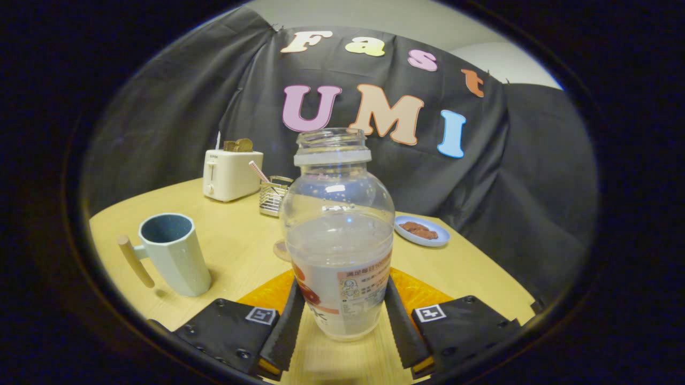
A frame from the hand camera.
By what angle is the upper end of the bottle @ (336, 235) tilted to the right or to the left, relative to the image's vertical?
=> 5° to the left.
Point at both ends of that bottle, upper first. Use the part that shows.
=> (329, 128) and (348, 340)
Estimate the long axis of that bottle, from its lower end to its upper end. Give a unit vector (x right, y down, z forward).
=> (-0.06, -1.00, 0.00)
